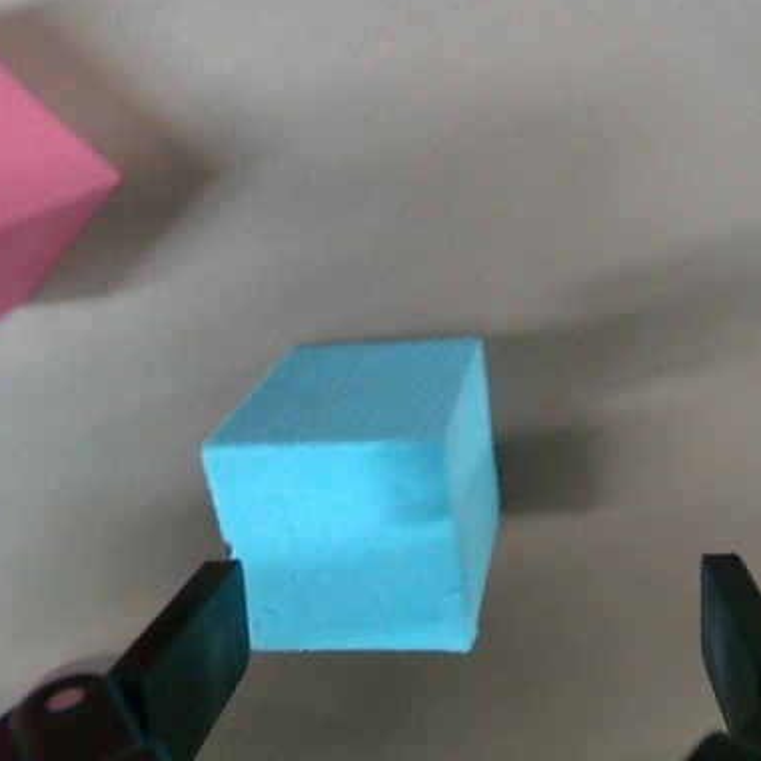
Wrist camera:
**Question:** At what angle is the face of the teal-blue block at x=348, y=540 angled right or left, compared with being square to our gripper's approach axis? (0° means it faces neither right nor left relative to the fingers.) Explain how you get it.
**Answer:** Normal (right, down, forward): (-0.25, 0.40, -0.88)
Fingers: (0.17, -0.23, 0.96)
Result: Left by 5 degrees

